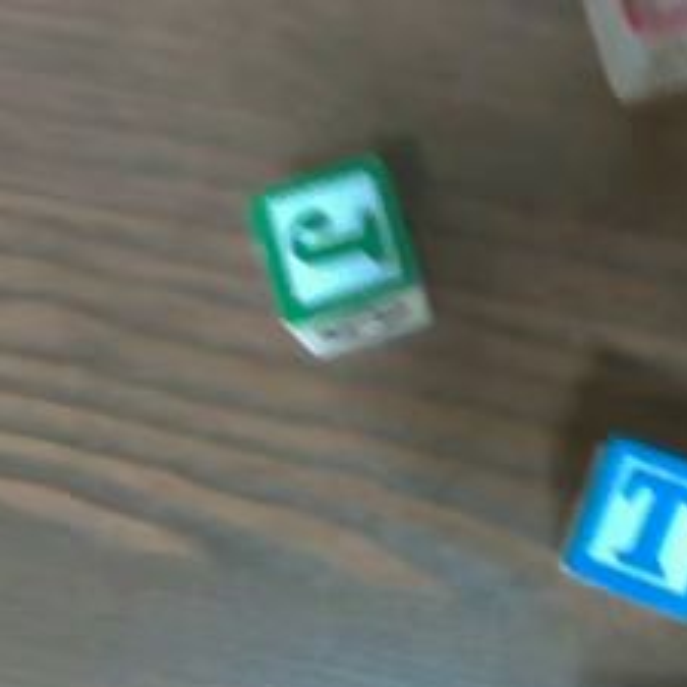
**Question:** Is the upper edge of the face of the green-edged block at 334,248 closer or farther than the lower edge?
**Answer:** farther

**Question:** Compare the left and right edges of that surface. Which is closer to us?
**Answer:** right

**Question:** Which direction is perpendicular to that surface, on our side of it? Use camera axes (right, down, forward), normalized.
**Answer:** [-0.16, -0.20, -0.97]

